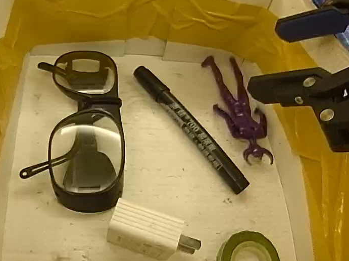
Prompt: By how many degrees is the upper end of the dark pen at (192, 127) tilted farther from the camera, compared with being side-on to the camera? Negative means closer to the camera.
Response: 18

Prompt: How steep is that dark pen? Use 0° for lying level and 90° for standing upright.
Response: 2 degrees.

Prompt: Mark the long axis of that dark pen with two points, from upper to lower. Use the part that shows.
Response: (136, 68) and (243, 190)

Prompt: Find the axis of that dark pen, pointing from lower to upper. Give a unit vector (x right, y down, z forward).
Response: (-0.62, -0.72, 0.31)

